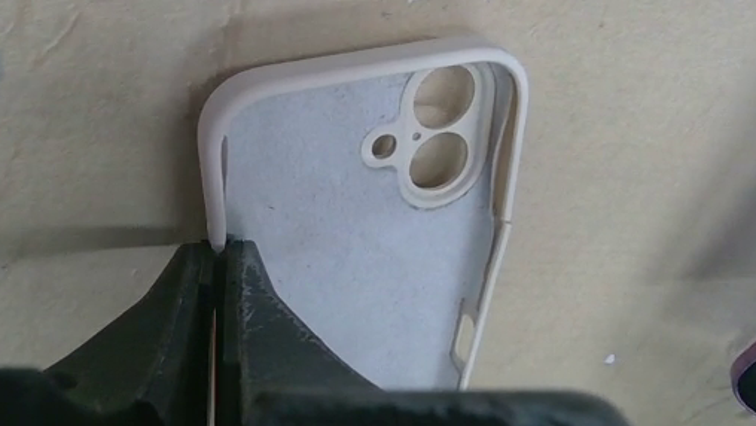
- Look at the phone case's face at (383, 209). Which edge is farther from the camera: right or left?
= the right edge
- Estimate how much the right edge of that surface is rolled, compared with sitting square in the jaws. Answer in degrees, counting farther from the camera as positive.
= 14
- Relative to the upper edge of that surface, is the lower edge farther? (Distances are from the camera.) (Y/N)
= Y
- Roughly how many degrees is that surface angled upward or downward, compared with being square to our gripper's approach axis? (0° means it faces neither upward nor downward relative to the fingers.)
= 19 deg upward
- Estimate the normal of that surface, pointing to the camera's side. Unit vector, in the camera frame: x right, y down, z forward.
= [0.40, 0.55, -0.74]
